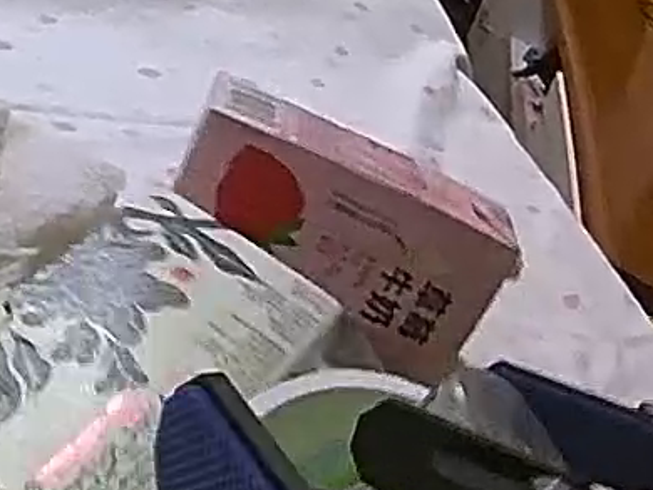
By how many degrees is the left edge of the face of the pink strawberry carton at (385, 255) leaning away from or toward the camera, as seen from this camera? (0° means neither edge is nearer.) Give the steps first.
Normal (right, down, forward): [0.03, 0.43, -0.90]
Result: Toward by 5°
